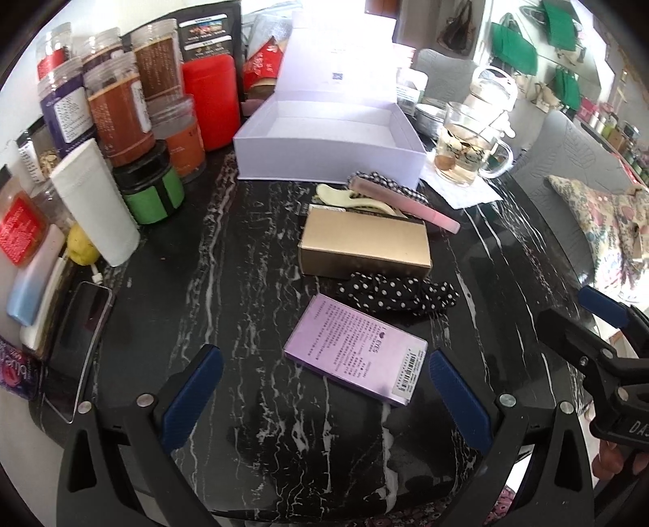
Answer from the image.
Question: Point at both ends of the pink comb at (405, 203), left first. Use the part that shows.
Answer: (349, 181) and (459, 229)

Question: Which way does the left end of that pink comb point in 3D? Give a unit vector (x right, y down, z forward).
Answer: (-0.93, -0.22, -0.30)

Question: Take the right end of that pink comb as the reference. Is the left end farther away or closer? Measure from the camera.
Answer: closer

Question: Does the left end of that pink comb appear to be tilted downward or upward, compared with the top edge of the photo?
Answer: up

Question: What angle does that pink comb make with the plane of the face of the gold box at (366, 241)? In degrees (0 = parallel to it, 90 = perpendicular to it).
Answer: 19 degrees

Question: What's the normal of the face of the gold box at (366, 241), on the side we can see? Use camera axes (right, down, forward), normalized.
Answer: (0.05, -0.56, -0.82)

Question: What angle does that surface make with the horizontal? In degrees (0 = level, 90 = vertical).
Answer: 2 degrees

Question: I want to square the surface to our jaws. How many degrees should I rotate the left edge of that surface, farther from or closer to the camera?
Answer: turn it farther from the camera by 2 degrees

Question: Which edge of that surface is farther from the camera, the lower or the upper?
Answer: upper

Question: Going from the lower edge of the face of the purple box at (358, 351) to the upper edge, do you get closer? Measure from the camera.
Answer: no

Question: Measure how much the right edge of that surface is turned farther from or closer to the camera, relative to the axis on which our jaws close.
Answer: farther by 2 degrees

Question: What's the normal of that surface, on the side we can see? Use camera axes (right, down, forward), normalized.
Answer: (0.05, -0.58, -0.81)

